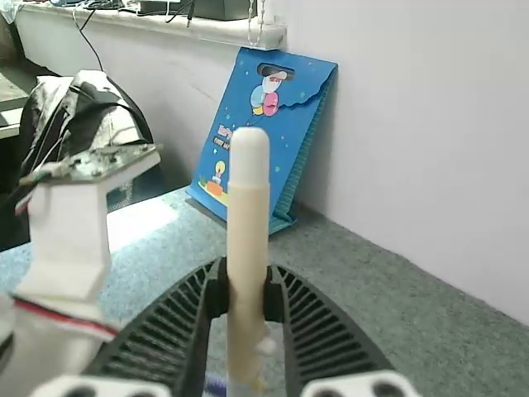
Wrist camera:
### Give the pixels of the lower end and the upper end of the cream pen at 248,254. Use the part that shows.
244,396 and 251,127

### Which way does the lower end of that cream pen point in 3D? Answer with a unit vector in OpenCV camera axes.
[-0.03, 0.97, 0.22]

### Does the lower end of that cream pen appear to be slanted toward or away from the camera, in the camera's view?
away

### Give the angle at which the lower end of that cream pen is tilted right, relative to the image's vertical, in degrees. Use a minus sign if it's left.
-1

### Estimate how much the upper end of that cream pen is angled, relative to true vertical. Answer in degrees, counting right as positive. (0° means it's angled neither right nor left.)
3

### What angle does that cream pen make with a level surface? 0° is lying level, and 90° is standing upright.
70°

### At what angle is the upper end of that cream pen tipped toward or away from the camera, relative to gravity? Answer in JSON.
{"direction": "away", "degrees": 20}

